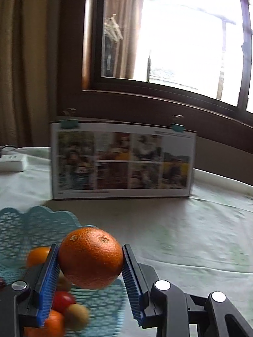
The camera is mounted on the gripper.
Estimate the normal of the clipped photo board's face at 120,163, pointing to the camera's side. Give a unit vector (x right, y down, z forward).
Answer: x=0.28, y=0.16, z=-0.95
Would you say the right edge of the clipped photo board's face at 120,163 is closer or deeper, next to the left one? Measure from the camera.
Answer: Deeper
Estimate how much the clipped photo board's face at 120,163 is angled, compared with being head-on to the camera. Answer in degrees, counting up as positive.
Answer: -8
